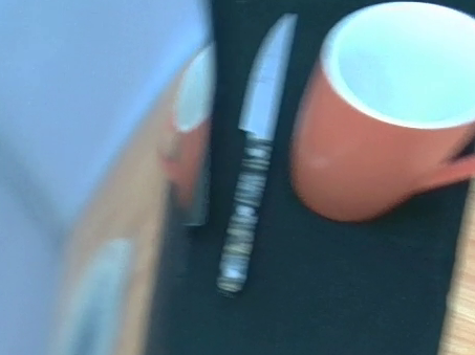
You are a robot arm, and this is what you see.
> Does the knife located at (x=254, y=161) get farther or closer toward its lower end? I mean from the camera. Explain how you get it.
Ends: lower (x=230, y=295); upper (x=279, y=13)
Axis, upper to lower (right, down, forward): [-0.11, 0.77, -0.63]
Result: Closer.
